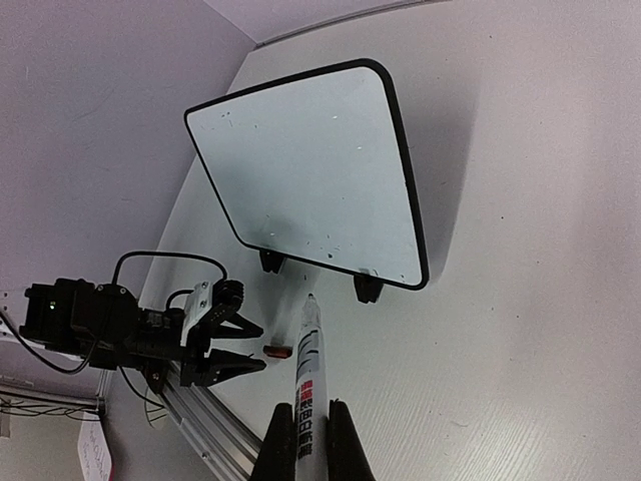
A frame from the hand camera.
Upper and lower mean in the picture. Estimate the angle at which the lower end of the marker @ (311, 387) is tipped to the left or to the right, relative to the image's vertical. 0°
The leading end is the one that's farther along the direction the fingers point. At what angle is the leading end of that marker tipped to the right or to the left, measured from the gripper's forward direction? 0°
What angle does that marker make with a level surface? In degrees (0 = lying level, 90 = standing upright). 36°
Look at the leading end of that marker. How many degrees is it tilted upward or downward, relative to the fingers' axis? 8° downward
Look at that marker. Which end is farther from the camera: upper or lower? The upper end
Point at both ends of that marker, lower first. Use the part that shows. (311, 480) and (311, 295)
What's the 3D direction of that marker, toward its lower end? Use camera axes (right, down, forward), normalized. x=0.02, y=0.32, z=-0.95
